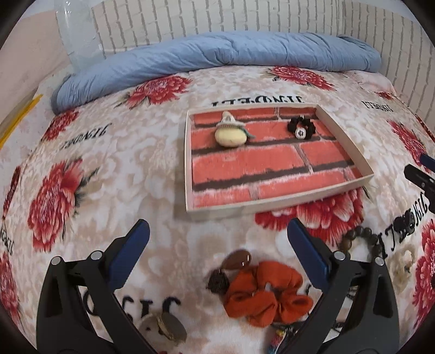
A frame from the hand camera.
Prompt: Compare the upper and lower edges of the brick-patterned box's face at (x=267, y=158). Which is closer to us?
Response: lower

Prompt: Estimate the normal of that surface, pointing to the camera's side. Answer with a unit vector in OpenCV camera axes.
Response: (-0.07, -0.60, -0.80)

